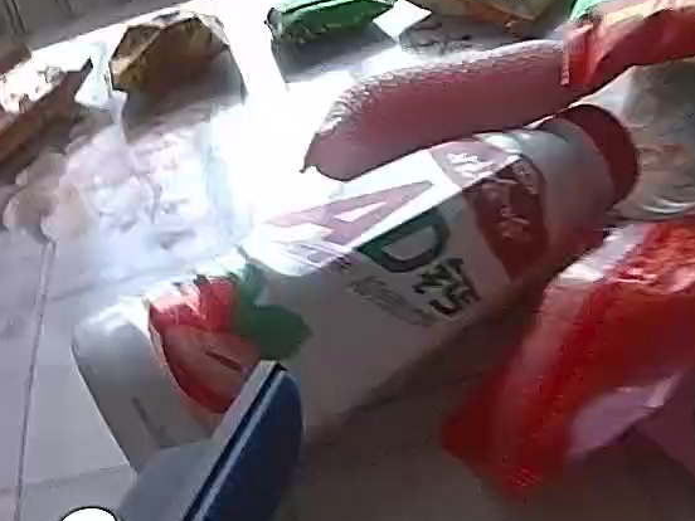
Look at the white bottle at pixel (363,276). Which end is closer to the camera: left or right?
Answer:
The left end.
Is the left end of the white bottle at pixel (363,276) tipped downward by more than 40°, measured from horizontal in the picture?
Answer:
No.
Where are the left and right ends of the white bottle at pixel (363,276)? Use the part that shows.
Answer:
(96,405) and (632,145)
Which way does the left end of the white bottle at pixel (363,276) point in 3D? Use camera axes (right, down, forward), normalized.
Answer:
[-0.85, 0.40, -0.34]
